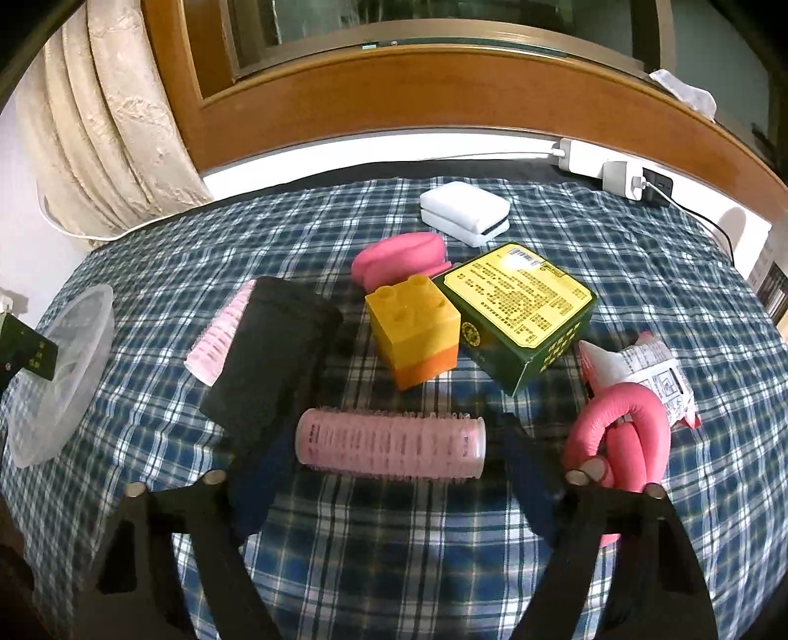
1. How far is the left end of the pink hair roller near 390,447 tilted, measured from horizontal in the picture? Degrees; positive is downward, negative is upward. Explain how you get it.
Ends: left 295,438; right 486,449
Result: -3
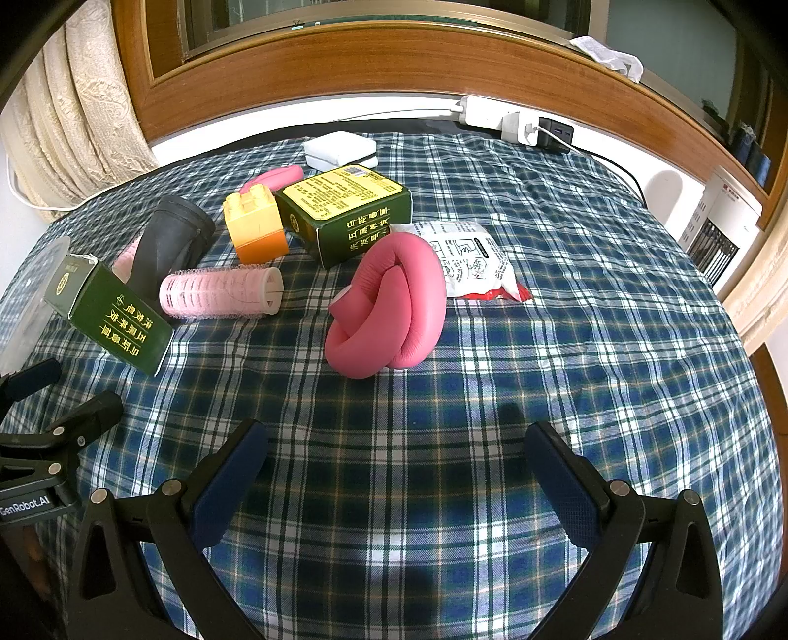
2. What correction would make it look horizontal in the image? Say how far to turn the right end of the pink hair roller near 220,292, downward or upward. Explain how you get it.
Ends: right 283,288; left 159,298
Result: Turn it down by 5°.
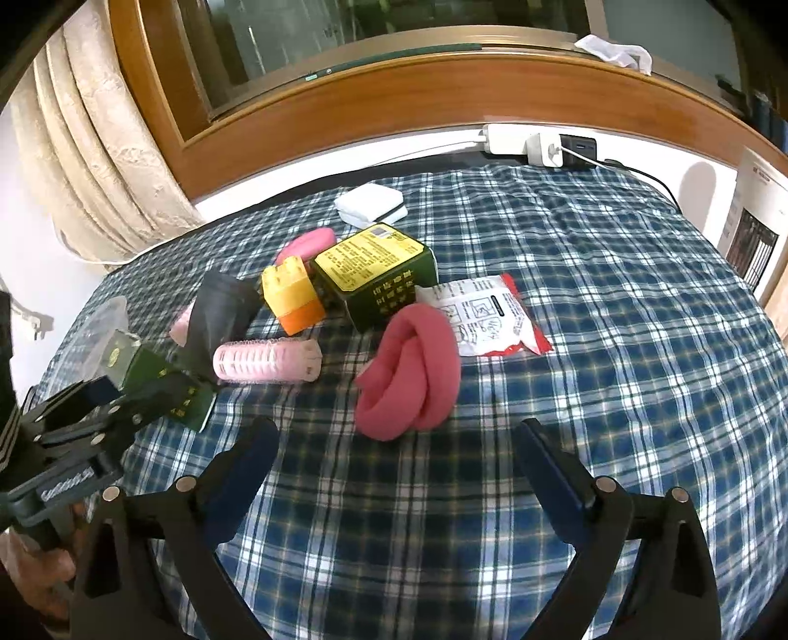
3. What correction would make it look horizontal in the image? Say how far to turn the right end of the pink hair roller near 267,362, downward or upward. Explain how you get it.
Ends: right 321,358; left 213,365
Result: Turn it down by 4°.
